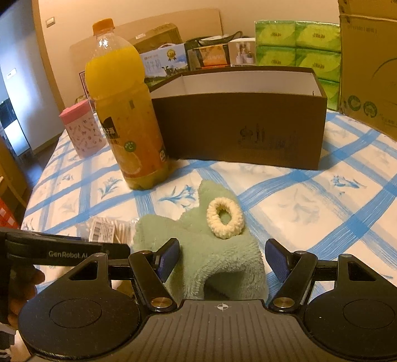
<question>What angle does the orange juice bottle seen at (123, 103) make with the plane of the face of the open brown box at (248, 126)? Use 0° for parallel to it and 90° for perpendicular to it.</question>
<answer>8°</answer>
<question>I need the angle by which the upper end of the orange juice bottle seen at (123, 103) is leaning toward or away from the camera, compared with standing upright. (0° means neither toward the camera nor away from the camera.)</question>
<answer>7° away</answer>
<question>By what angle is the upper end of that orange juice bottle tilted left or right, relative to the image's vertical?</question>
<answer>15° left</answer>
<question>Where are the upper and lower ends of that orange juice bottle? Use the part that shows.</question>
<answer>(105, 18) and (151, 188)</answer>
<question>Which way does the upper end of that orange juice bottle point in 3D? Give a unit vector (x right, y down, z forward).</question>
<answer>x=-0.20, y=-0.83, z=-0.51</answer>
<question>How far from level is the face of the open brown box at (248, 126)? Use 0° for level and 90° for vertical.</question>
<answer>89°</answer>
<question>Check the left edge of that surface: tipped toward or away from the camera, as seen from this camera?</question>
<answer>away</answer>
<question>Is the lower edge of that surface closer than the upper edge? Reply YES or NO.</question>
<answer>NO</answer>
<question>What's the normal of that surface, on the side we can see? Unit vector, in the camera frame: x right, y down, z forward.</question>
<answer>x=-0.37, y=0.66, z=-0.66</answer>
